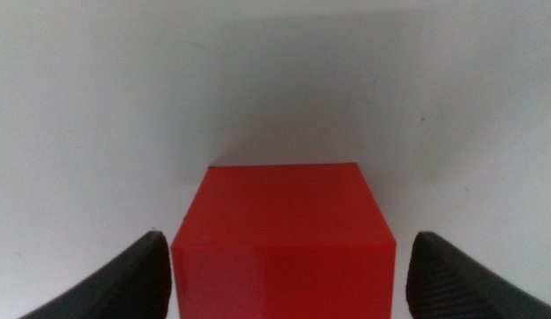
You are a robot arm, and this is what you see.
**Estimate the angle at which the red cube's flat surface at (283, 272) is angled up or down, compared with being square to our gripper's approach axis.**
Up by 3°

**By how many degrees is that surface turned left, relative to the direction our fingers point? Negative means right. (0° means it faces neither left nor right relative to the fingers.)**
-1

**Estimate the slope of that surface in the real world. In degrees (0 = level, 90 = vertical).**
3°

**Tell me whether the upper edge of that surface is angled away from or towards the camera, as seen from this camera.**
Towards the camera

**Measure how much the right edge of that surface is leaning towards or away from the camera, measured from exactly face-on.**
Away from the camera by 4°

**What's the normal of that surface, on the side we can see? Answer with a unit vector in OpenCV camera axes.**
(0.04, 0.31, -0.95)

